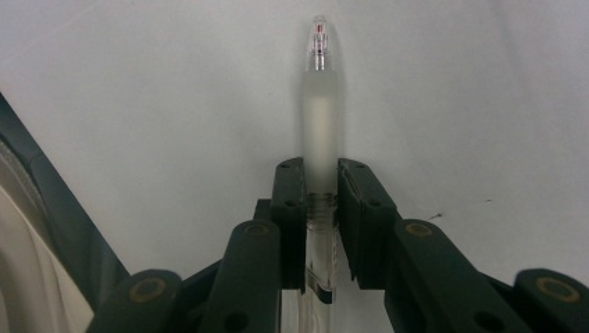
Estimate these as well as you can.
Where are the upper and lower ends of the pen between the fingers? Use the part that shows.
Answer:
(317,17) and (325,332)
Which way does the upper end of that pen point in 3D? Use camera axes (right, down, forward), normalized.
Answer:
x=-0.05, y=-0.97, z=-0.24
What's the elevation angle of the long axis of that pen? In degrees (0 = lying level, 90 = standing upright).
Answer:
0°
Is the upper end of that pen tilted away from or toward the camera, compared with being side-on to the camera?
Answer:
Toward the camera
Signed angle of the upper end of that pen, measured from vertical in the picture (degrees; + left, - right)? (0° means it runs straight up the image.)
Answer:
2
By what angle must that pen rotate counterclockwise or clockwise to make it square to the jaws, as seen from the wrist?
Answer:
Turn it clockwise by 3°
